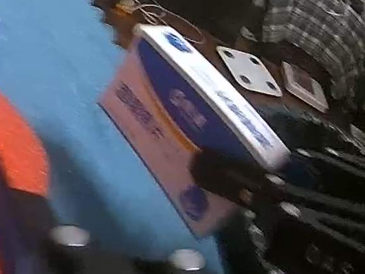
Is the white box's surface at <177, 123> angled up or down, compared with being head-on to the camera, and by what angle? down by 7°
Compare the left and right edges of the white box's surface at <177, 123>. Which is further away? the left edge
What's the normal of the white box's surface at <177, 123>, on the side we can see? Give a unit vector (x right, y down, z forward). x=-0.50, y=0.13, z=-0.85
